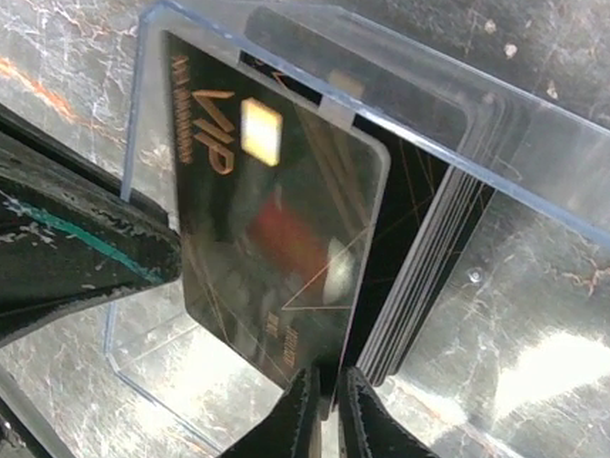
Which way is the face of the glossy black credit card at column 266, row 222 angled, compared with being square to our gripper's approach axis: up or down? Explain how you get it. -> Normal (right, down, forward): (-0.53, 0.42, -0.73)
Fingers: (0.03, -0.69, 0.73)
Result: up
